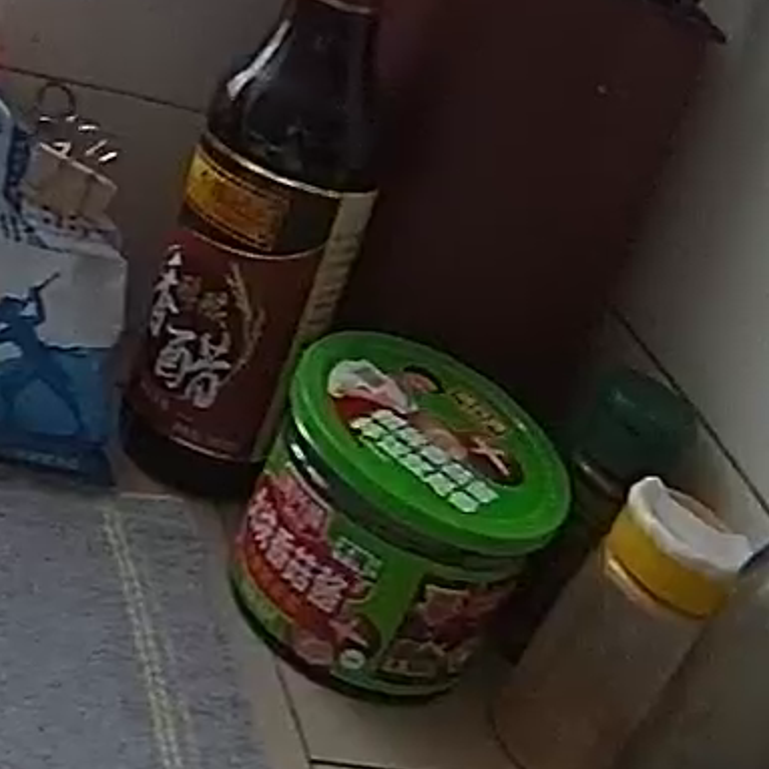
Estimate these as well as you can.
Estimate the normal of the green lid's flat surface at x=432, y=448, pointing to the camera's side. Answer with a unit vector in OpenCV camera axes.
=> (0.40, -0.78, -0.48)
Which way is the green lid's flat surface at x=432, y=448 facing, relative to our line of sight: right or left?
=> Right
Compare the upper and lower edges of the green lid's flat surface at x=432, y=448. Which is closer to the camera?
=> The lower edge
